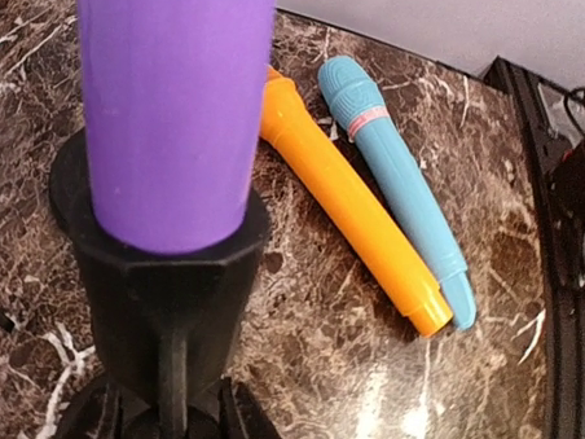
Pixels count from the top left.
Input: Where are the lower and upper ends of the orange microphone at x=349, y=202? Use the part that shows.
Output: x=437, y=330 and x=253, y=81
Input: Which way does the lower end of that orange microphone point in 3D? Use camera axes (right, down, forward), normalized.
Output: [0.56, 0.80, -0.21]
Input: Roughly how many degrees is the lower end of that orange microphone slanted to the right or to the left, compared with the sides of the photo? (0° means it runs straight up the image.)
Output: Right by 36 deg.
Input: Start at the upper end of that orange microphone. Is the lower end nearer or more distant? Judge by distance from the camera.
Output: Nearer.
